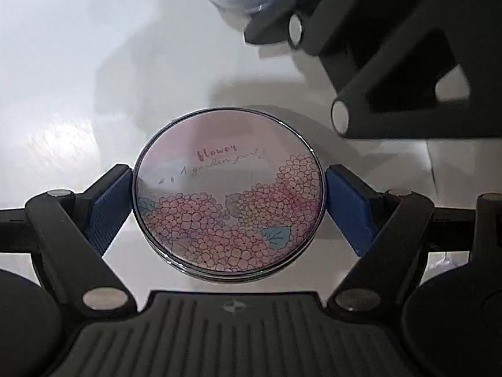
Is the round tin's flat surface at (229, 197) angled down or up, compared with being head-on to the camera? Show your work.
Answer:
Normal (right, down, forward): [0.03, -0.36, -0.93]
Result: up
